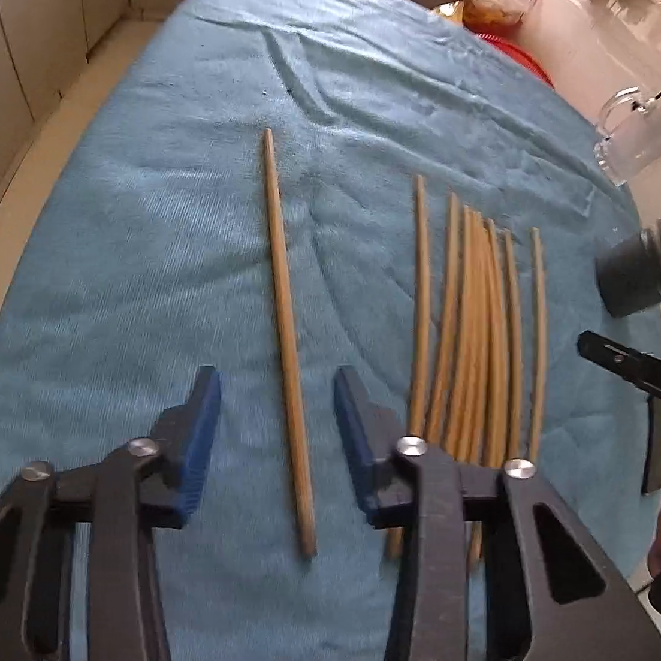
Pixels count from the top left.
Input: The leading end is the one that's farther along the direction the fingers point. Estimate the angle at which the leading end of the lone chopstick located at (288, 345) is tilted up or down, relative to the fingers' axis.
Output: 55° up
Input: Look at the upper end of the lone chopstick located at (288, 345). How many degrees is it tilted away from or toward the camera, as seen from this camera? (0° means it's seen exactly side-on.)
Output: 13° away
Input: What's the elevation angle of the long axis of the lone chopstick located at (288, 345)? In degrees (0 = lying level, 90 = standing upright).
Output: 1°
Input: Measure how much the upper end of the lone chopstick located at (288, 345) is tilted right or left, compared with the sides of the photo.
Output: 6° left
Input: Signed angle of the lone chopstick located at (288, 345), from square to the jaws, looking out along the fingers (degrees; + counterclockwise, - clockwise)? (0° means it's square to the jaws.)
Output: 7
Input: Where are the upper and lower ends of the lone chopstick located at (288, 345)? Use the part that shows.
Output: (265, 128) and (309, 559)
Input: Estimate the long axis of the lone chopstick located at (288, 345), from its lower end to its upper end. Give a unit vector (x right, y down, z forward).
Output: x=-0.13, y=-0.97, z=0.19
